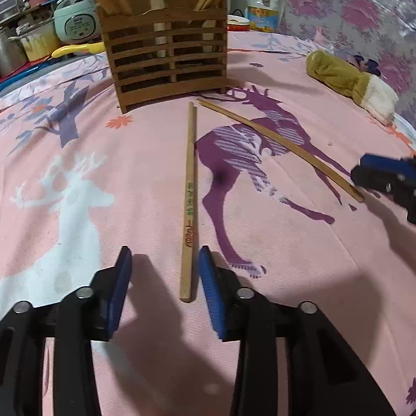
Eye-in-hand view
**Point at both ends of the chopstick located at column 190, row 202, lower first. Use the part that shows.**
column 184, row 302 and column 191, row 101

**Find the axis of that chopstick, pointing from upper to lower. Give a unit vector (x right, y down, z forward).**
(0.02, 0.83, -0.56)

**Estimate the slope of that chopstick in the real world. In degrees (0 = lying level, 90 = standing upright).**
1 degree

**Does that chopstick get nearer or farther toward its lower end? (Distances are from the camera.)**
nearer

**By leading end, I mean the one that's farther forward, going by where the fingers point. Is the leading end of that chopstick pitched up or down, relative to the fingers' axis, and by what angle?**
38 degrees up

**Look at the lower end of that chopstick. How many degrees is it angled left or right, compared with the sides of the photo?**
2 degrees left

